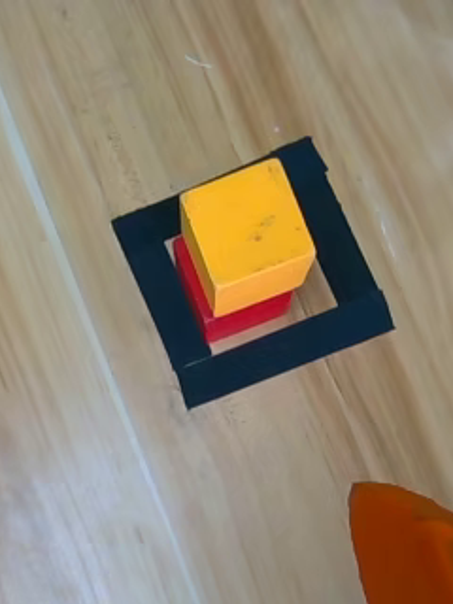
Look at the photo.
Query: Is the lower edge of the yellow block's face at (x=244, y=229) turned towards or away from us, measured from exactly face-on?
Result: Towards.
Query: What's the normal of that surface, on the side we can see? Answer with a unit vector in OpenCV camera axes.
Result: x=0.03, y=-0.29, z=-0.96
